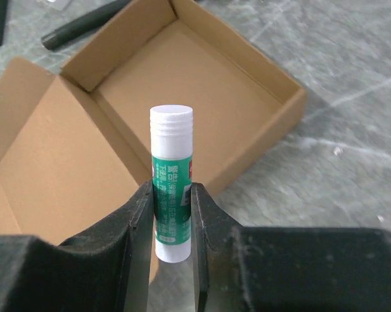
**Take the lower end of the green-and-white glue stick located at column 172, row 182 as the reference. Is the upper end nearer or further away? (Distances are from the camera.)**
nearer

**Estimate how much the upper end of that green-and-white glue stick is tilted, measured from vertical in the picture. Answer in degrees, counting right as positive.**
-2

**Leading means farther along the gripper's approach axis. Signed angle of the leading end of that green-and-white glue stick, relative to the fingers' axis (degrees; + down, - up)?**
-60

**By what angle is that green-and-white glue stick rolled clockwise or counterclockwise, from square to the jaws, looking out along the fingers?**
1 deg counterclockwise

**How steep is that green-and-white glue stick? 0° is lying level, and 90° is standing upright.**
38 deg

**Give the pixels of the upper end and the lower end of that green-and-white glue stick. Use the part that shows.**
column 169, row 104 and column 175, row 262

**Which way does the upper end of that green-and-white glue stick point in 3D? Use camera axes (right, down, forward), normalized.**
[-0.01, -0.94, -0.34]

